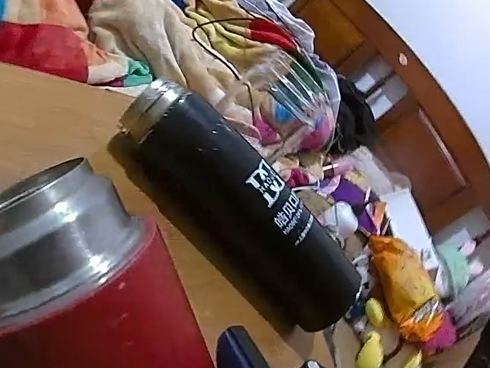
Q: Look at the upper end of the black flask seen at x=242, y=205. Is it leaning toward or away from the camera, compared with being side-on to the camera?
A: Toward the camera
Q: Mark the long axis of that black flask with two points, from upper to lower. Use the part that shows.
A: x=133, y=100 and x=342, y=316
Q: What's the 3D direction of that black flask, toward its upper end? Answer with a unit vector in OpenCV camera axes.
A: x=-0.69, y=-0.70, z=-0.17
